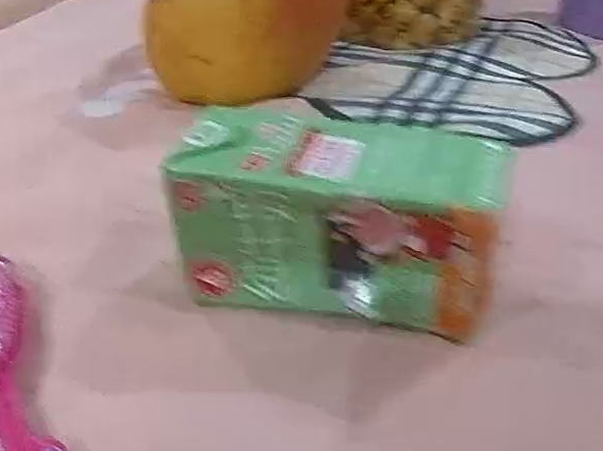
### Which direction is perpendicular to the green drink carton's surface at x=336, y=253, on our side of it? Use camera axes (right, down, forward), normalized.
x=-0.26, y=0.56, z=-0.79

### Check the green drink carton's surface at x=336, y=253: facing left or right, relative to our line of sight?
Left.

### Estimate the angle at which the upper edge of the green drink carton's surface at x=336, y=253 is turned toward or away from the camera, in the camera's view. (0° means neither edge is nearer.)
38 deg toward.

